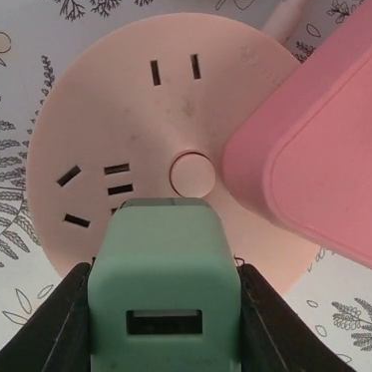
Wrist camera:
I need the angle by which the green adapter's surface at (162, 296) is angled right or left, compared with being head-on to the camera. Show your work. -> Normal (right, down, forward): [0.09, 0.21, -0.97]
Result: 2° right
